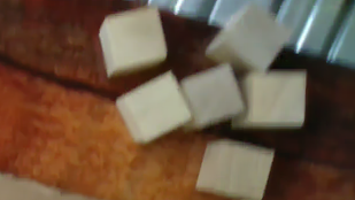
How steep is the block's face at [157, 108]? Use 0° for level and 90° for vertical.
7 degrees
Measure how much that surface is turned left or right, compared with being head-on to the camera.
Right by 8 degrees
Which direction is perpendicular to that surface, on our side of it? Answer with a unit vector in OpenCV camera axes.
(0.17, -0.14, -0.98)
